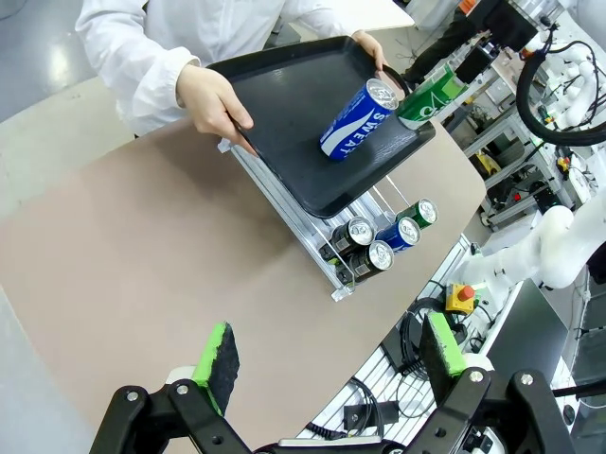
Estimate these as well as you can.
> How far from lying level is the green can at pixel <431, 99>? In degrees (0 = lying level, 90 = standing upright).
82°
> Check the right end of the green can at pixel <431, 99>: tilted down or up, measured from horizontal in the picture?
up
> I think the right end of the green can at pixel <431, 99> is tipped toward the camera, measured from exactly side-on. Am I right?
yes
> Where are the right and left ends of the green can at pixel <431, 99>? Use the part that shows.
<460, 78> and <401, 120>
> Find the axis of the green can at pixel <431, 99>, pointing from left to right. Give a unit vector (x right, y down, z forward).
[0.41, -0.23, -0.88]
